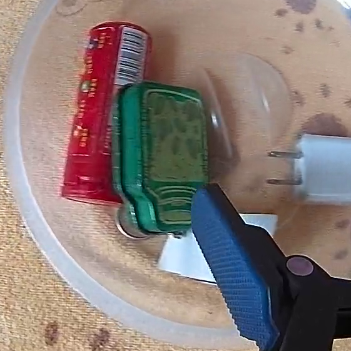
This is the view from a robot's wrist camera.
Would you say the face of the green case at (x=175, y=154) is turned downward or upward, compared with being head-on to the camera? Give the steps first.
Normal (right, down, forward): (0.65, -0.08, -0.75)
Result: Upward.
